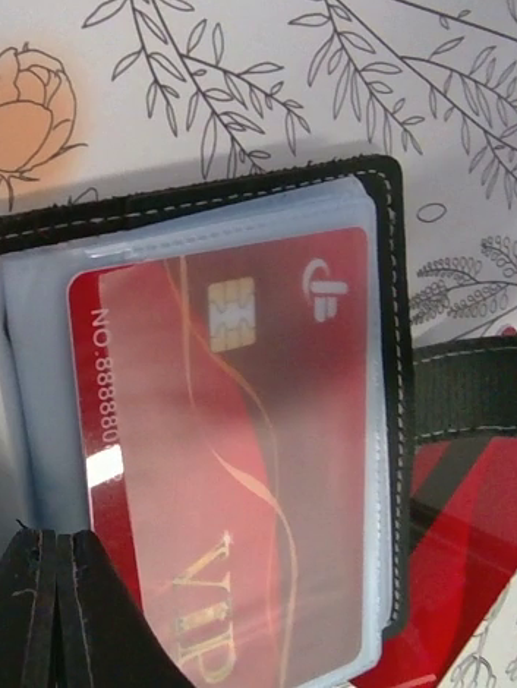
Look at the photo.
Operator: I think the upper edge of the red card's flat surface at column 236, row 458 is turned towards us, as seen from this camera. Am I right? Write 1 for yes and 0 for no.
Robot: 1
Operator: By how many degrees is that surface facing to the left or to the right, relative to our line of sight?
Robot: 39° to the right
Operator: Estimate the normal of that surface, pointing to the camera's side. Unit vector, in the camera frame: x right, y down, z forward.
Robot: x=0.62, y=0.20, z=-0.76
